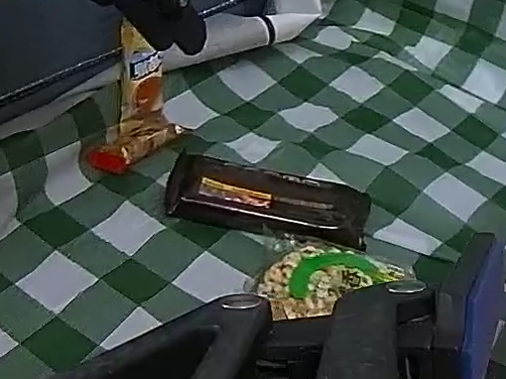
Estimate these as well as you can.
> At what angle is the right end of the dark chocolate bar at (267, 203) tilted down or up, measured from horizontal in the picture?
down by 11 deg
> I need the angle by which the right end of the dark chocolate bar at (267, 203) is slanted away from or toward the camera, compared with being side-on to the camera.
0 deg
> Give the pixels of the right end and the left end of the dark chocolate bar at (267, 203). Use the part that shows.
(368, 221) and (166, 182)
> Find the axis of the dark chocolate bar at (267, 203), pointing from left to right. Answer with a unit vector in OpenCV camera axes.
x=0.98, y=0.17, z=-0.02
